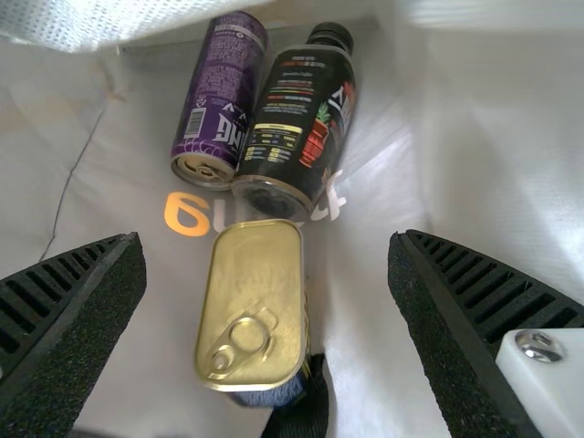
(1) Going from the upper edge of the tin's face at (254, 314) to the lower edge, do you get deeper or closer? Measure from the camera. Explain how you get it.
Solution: Normal (right, down, forward): (-0.10, -0.44, -0.89)
Result: Closer.
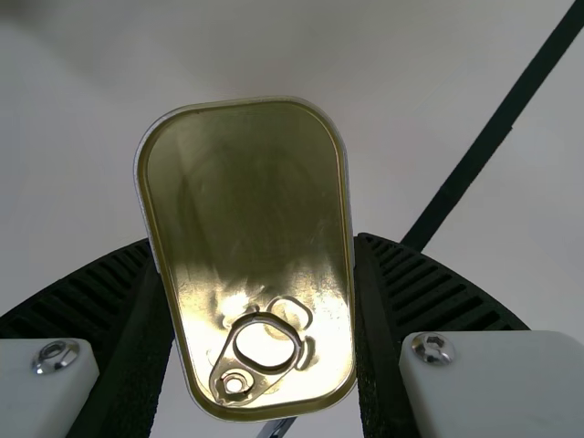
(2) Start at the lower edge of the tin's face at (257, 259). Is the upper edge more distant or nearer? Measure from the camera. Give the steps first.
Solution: Normal (right, down, forward): (0.09, 0.13, -0.99)
Result: Nearer.
